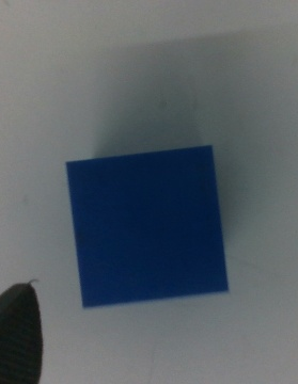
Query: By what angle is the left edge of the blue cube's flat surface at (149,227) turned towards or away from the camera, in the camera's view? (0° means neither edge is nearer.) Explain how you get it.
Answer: Normal (right, down, forward): (-0.08, 0.00, -1.00)
Result: Away by 5°
